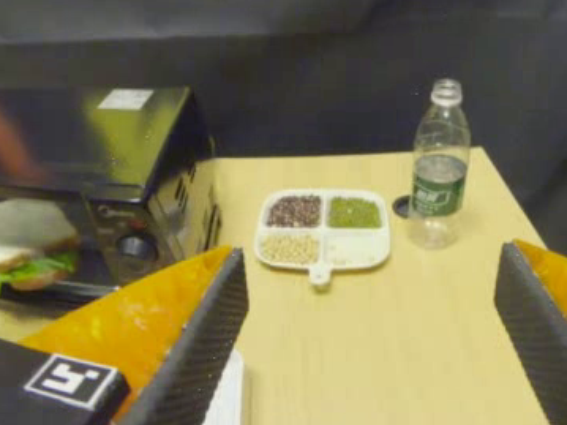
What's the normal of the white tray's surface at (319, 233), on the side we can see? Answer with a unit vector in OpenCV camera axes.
x=-0.04, y=-0.74, z=-0.67
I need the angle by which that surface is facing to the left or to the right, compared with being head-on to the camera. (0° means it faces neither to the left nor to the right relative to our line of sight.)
0°
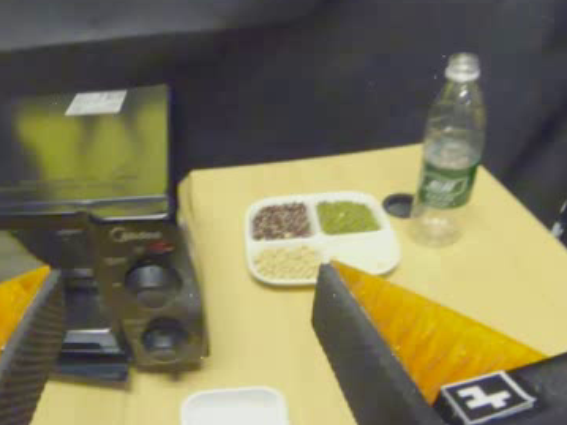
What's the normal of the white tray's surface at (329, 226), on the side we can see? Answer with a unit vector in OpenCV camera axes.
x=0.02, y=-0.77, z=-0.63
